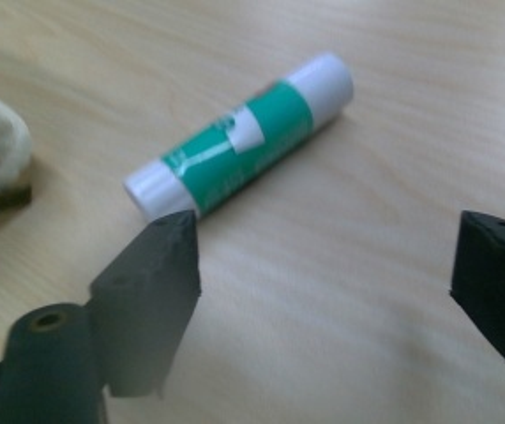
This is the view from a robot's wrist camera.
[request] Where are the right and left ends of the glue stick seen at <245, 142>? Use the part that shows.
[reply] <348, 71> and <142, 214>
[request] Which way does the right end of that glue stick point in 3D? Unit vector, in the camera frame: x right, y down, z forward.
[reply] x=0.77, y=-0.60, z=0.24
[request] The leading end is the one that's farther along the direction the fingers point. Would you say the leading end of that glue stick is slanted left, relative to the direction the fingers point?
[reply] No
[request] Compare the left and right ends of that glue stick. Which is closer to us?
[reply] The left end
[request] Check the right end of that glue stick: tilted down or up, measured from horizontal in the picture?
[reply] Up
